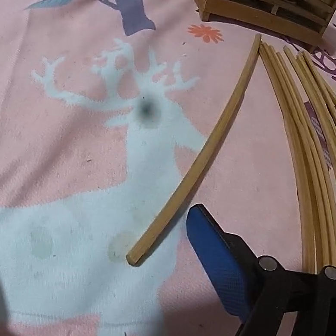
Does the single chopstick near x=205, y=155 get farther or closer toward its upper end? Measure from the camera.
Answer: Farther.
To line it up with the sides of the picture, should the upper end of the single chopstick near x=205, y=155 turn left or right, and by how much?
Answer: Turn it left by 30°.
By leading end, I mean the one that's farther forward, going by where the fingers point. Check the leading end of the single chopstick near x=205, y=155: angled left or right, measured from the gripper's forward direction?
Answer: Right.
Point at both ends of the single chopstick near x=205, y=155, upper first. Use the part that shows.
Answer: x=262, y=35 and x=131, y=265
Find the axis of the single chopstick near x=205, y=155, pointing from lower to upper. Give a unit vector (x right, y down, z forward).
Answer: [0.50, -0.71, 0.50]
